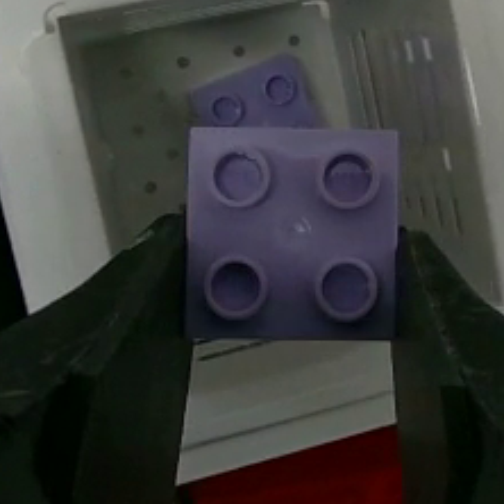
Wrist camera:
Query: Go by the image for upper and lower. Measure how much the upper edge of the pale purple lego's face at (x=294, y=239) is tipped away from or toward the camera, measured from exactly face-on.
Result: 1 deg toward the camera
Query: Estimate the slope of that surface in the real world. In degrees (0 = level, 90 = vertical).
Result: 13 deg
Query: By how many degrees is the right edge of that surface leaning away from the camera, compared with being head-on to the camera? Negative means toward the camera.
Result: 0
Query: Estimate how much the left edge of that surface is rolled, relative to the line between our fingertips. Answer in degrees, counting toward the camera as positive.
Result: 2
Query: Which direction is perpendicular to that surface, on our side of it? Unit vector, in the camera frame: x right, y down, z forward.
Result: (-0.05, 0.03, -1.00)
